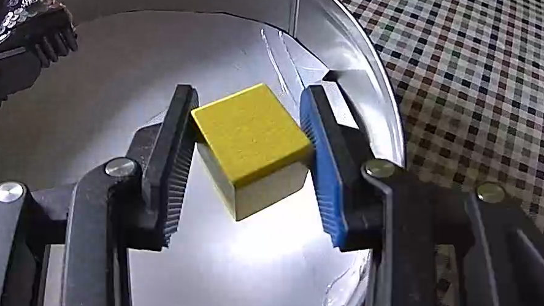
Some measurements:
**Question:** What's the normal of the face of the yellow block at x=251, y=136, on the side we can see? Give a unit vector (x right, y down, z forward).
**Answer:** x=0.03, y=-0.47, z=-0.88

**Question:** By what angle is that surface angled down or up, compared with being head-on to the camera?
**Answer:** Up by 30 deg.

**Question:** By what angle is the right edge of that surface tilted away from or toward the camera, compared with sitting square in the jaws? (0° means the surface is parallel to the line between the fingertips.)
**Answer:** Toward the camera by 2 deg.

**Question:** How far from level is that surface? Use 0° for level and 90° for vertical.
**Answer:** 1 deg.

